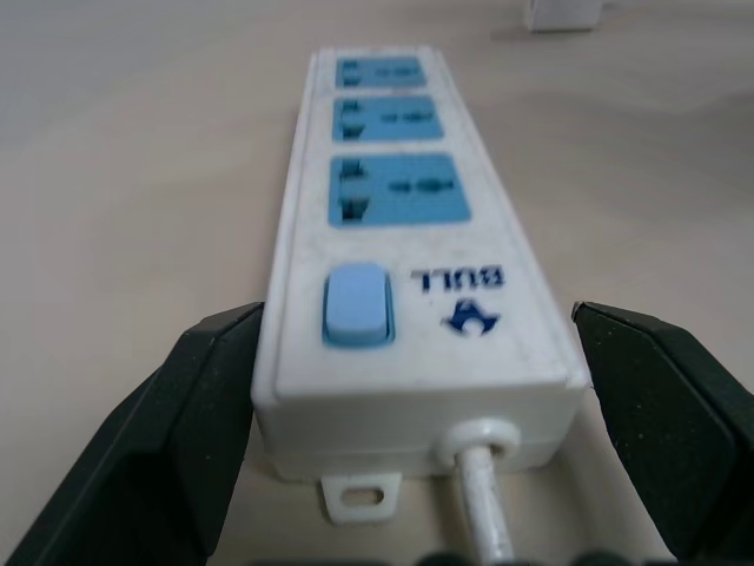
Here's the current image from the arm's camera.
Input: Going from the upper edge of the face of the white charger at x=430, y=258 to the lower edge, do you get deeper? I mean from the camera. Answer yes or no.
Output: no
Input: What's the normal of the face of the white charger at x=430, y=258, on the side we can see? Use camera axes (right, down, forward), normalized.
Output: x=-0.01, y=-0.72, z=-0.69
